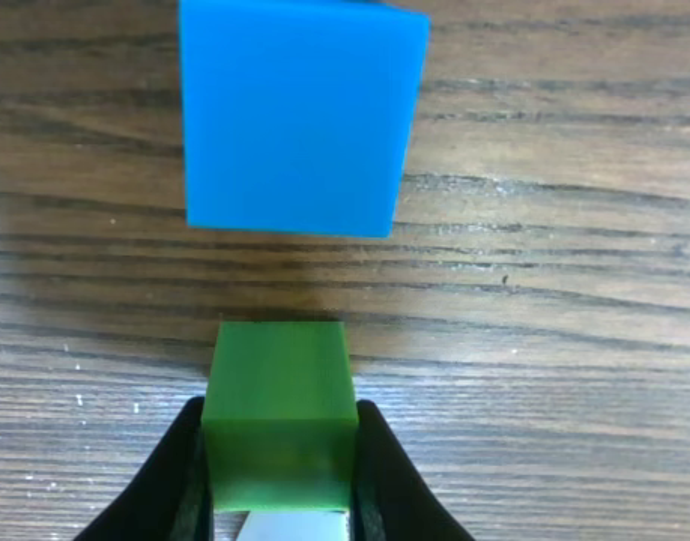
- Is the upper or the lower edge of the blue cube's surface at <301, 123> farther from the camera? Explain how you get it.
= Normal (right, down, forward): [0.08, 0.42, -0.90]
Result: The lower edge.
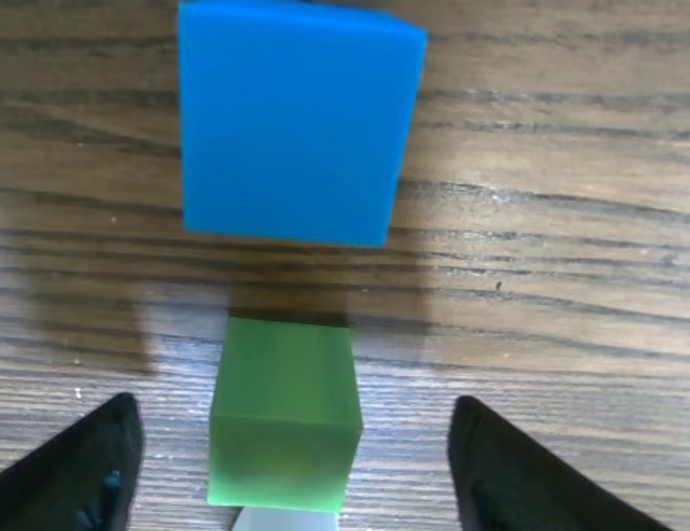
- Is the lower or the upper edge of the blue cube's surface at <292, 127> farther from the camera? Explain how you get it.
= Normal (right, down, forward): [0.09, 0.52, -0.85]
Result: The lower edge.
